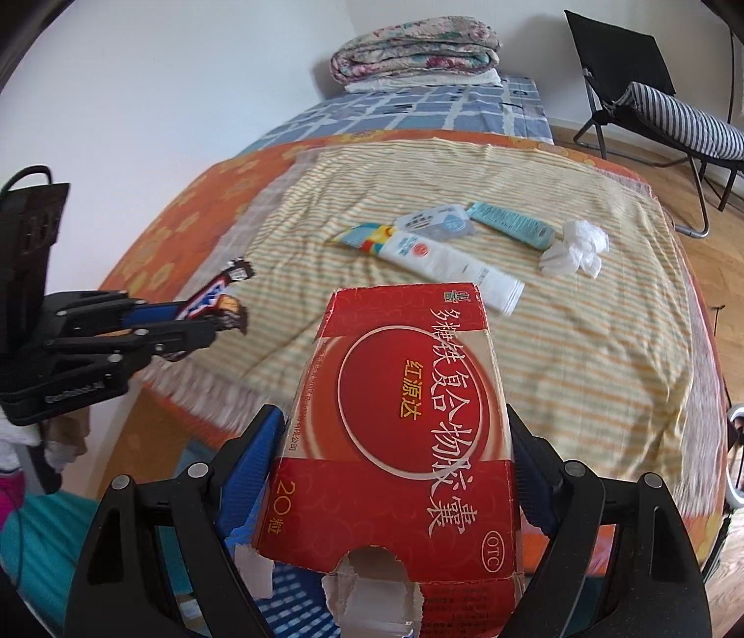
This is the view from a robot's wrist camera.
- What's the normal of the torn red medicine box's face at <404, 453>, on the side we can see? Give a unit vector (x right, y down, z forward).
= (-0.17, -0.76, -0.62)
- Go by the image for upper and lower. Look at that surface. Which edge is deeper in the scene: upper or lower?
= The upper edge
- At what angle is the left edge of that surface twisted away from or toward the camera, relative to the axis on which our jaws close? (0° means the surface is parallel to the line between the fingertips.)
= 8° away from the camera
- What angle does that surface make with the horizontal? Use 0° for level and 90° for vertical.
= 15°
